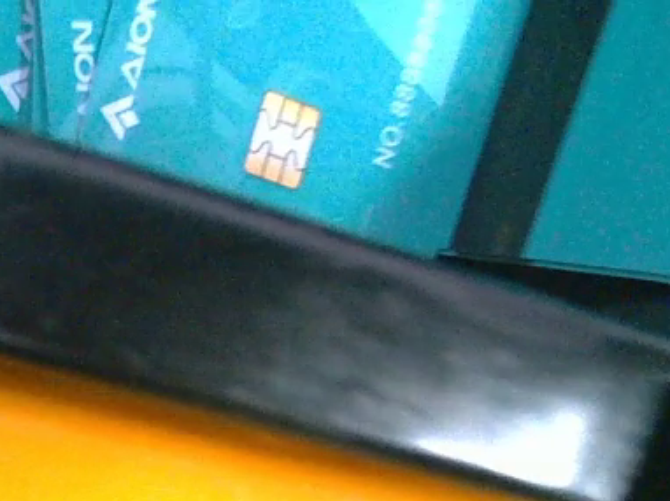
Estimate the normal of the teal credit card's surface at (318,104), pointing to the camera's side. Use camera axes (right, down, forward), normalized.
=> [0.38, 0.02, -0.93]
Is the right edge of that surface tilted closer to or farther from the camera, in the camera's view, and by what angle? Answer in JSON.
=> {"direction": "farther", "degrees": 21}
